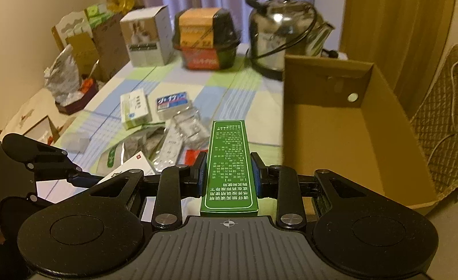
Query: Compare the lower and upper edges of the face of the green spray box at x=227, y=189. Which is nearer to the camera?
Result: lower
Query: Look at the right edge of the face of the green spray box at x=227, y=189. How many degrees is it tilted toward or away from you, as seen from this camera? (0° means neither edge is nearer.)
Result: toward by 4°
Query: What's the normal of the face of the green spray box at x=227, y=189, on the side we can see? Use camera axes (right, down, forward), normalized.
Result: [-0.04, -0.82, -0.57]
